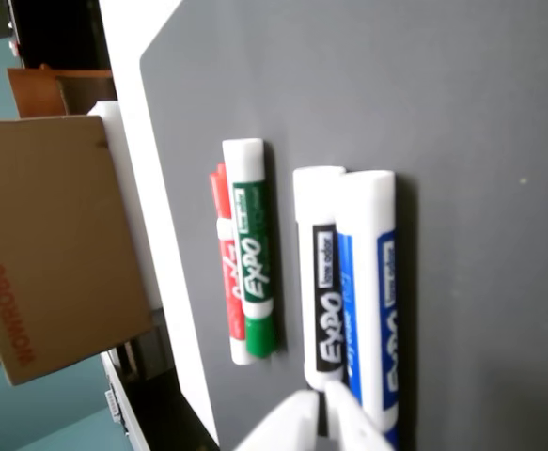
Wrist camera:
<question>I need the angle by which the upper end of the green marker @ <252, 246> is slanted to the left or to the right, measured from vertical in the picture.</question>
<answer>left by 6°</answer>
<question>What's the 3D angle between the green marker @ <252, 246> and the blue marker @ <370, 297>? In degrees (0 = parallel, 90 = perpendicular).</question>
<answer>5°</answer>
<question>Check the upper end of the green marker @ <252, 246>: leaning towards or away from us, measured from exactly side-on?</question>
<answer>towards</answer>
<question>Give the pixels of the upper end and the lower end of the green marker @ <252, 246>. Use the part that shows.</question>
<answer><241, 139> and <263, 356></answer>
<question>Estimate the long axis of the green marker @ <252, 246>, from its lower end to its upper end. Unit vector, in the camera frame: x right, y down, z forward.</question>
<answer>[-0.07, -0.95, -0.31]</answer>
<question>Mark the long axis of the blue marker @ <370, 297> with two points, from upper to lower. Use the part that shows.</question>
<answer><363, 171> and <379, 446></answer>
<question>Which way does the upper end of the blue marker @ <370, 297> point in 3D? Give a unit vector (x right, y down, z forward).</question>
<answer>[-0.13, -0.96, -0.25]</answer>
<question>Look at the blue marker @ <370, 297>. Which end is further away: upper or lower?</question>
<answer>lower</answer>
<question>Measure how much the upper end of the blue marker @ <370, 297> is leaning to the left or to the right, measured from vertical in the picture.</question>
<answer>left by 3°</answer>
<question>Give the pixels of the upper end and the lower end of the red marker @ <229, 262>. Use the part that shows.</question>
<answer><216, 164> and <241, 365></answer>
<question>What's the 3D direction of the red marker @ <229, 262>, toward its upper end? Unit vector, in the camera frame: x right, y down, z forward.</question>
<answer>[-0.07, -0.96, -0.27]</answer>
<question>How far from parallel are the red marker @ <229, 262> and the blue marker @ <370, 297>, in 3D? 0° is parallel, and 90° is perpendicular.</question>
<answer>4°</answer>
